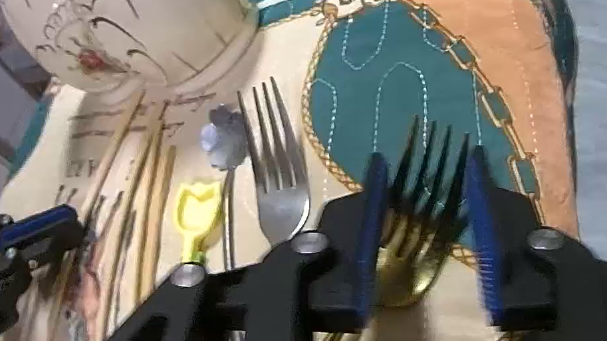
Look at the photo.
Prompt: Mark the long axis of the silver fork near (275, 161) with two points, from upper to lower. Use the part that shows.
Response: (261, 79) and (293, 241)

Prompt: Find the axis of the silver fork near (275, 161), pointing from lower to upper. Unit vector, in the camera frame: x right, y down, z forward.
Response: [-0.19, -0.80, 0.57]

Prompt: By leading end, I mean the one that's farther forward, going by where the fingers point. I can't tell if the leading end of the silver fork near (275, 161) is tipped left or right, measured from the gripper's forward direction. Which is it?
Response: left

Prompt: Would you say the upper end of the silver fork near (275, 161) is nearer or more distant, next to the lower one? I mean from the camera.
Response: more distant

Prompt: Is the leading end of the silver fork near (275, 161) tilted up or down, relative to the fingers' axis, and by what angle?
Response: 29 degrees up

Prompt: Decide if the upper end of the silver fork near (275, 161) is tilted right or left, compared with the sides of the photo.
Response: left

